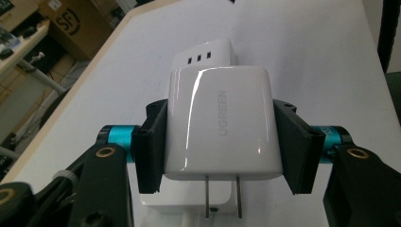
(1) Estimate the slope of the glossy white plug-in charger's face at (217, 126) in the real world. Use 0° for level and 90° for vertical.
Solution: 26 deg
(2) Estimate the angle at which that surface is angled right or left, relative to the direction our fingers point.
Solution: 2 deg left
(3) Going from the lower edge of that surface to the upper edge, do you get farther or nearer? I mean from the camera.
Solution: farther
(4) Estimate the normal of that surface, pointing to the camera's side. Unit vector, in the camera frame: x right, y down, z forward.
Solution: x=-0.03, y=-0.41, z=-0.91
